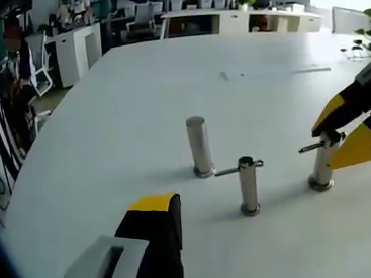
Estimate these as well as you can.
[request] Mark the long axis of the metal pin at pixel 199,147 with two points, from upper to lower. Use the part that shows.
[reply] 194,116 and 206,177
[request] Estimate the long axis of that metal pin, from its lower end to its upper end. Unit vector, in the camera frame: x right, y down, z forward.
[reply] [-0.17, -0.81, -0.56]
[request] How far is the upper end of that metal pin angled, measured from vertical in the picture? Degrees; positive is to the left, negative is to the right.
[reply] 11
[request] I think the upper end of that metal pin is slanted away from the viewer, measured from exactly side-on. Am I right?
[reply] no
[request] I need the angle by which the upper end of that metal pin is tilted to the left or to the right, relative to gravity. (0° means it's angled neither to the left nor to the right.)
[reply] 0°
